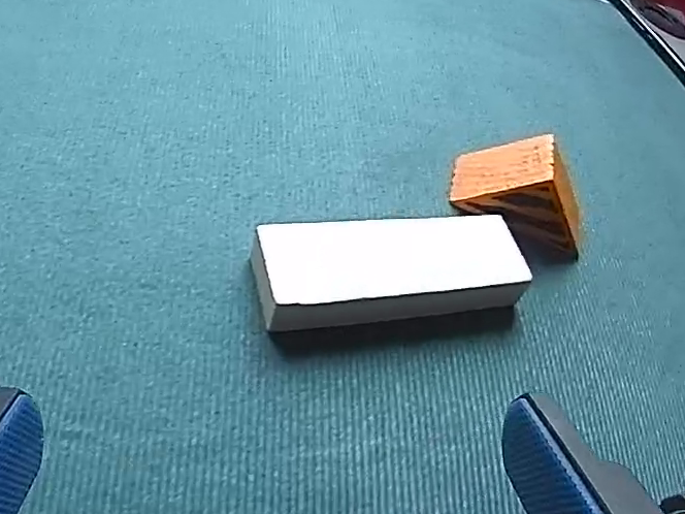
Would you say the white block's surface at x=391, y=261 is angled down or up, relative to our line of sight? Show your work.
Normal (right, down, forward): (0.26, -0.60, -0.76)
Result: Up.
